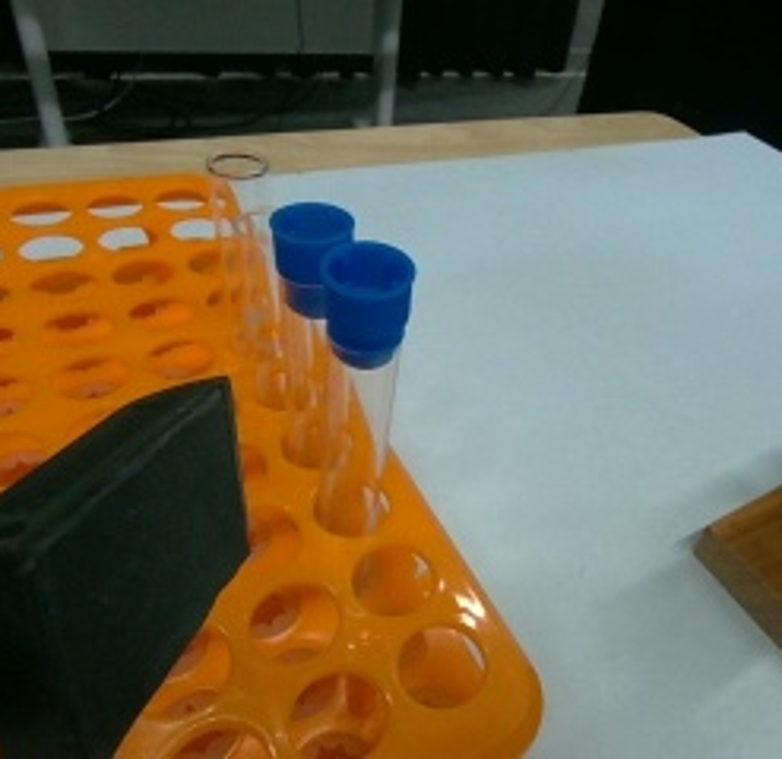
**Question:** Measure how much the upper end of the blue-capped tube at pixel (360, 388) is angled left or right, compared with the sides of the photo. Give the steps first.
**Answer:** Ends: upper (374, 242); lower (346, 536)
Result: 5° right

